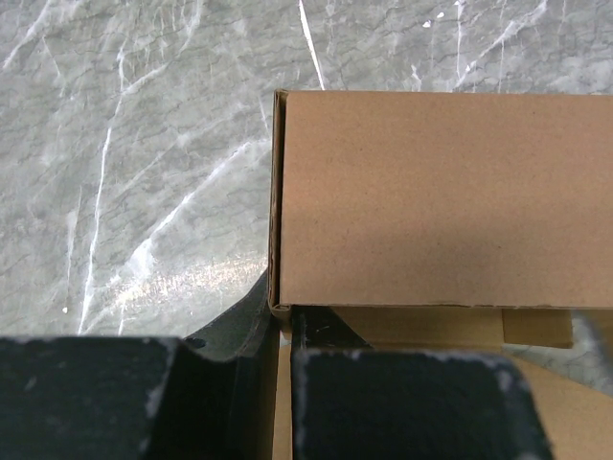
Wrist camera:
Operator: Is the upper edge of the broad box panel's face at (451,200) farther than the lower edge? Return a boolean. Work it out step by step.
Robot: Normal (right, down, forward): x=-0.02, y=-0.32, z=-0.95
Result: true
